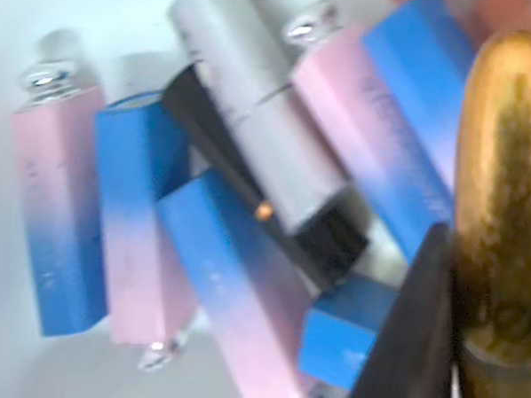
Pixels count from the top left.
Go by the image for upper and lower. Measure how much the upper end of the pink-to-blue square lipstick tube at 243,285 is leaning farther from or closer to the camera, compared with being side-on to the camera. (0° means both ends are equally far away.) closer to the camera by 7 degrees
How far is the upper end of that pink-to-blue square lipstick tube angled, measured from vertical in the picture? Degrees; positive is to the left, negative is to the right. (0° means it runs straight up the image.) 29
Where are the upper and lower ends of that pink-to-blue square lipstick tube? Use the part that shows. 185,182 and 305,397
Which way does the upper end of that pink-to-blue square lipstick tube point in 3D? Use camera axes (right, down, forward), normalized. x=-0.57, y=-0.82, z=-0.06
